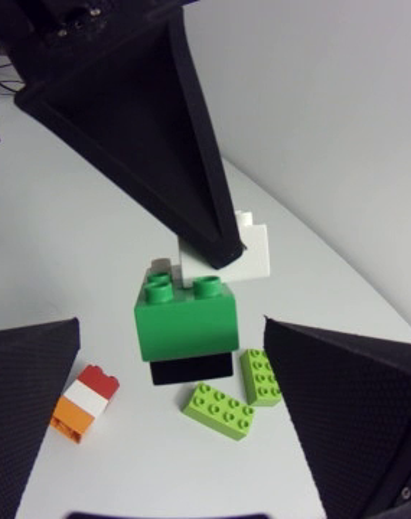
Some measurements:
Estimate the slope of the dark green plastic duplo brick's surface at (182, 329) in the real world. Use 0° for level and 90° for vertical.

59 deg

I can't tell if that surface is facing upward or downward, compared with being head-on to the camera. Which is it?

Downward

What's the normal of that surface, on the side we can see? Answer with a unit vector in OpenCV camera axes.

(0.04, 0.12, -0.99)

